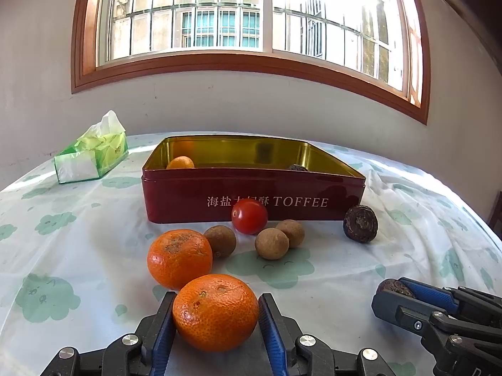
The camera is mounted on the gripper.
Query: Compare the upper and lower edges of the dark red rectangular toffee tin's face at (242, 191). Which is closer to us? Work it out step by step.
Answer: Normal (right, down, forward): x=0.21, y=0.37, z=-0.91
Result: Upper.
